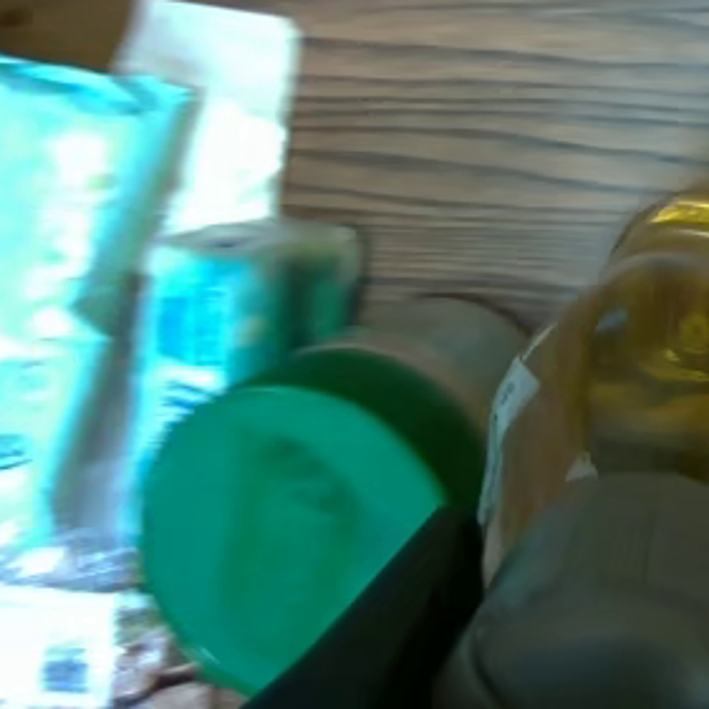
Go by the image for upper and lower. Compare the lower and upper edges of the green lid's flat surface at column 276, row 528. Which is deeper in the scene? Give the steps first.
Normal (right, down, forward): [-0.45, 0.23, -0.86]
Result: lower
